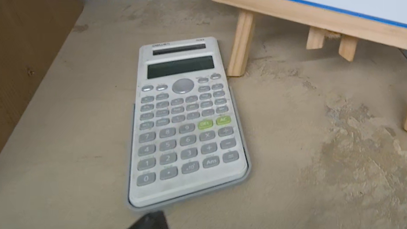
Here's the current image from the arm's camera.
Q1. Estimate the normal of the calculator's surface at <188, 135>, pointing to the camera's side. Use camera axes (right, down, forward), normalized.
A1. (-0.12, -0.68, -0.73)

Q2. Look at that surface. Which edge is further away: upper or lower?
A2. upper

